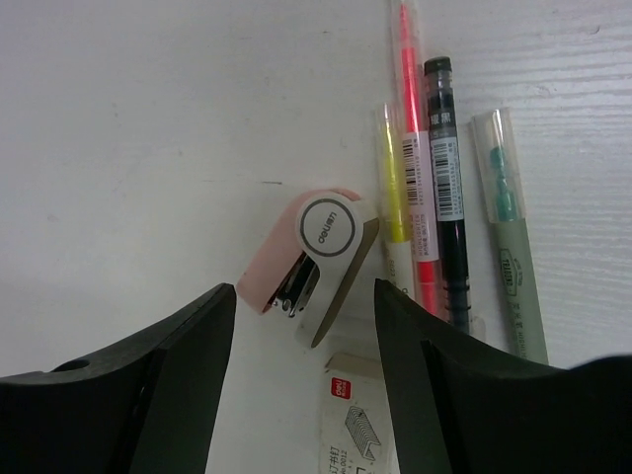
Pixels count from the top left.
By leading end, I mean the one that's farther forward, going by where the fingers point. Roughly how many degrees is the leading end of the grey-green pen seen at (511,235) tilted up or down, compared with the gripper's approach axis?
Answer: up by 42°
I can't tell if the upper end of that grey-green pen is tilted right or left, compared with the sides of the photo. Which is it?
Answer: left
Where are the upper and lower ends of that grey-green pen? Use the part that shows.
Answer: (488,111) and (535,364)
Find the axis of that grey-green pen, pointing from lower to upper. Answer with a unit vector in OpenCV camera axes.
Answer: x=-0.20, y=-0.98, z=-0.02
